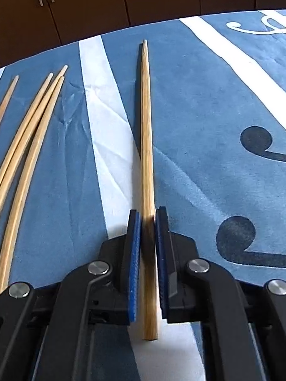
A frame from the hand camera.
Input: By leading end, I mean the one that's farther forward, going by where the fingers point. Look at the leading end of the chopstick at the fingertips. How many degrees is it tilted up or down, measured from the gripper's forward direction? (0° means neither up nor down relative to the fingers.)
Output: up by 35°
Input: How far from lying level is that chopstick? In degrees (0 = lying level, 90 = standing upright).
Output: 0°
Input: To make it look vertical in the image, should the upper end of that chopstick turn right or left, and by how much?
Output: turn it right by 1°
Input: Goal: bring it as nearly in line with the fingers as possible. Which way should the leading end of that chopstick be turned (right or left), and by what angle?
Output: turn it right by 1°
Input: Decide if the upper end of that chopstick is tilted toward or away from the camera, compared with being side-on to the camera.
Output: away from the camera
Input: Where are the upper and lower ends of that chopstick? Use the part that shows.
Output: (144, 40) and (150, 340)
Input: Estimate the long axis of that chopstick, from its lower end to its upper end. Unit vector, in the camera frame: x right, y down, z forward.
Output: [-0.01, -0.85, 0.53]
